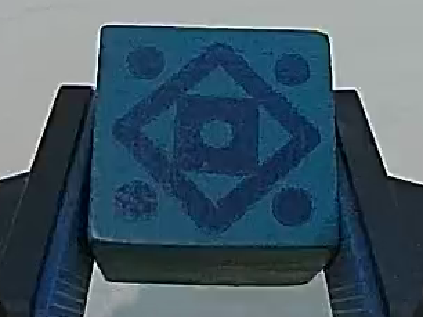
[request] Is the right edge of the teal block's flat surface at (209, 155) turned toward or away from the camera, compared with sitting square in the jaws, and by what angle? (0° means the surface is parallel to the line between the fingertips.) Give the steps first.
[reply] Normal (right, down, forward): [-0.01, -0.34, -0.94]
Line between the fingertips: [1.00, 0.00, 0.03]
Result: Toward the camera by 2°.
